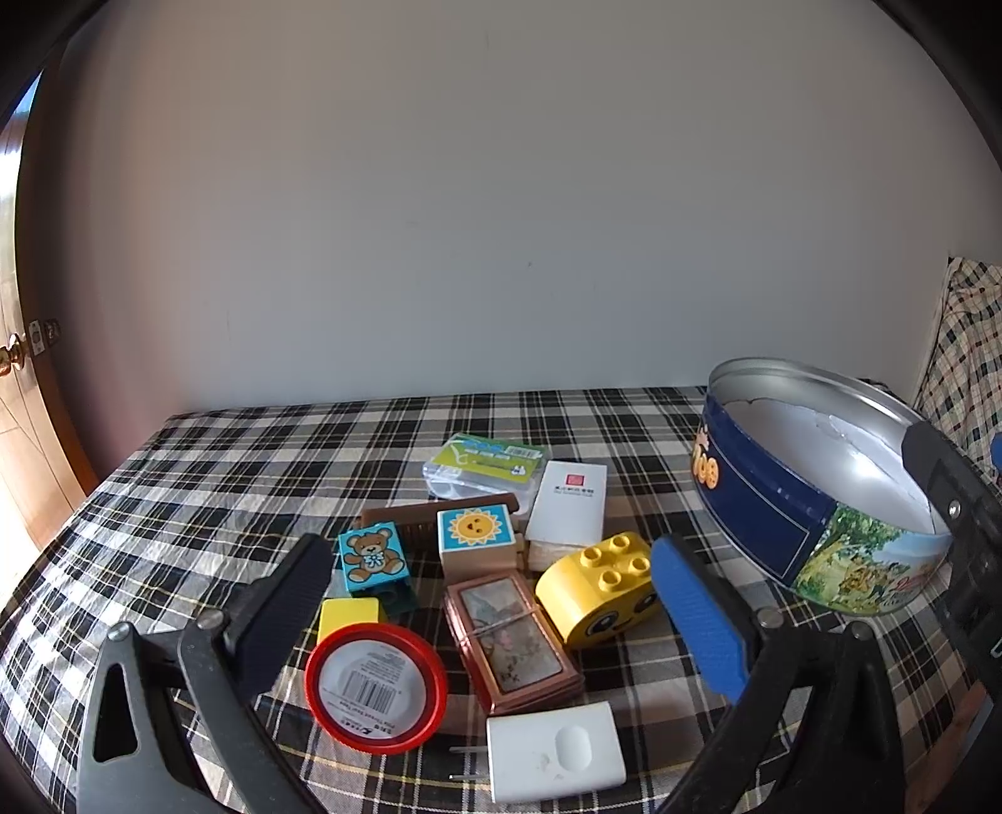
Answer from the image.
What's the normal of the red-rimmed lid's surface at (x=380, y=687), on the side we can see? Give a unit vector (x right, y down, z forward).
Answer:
x=0.16, y=-0.56, z=-0.82
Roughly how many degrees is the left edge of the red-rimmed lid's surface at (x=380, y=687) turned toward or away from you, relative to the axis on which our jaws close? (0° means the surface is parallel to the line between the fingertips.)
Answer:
7 degrees toward me
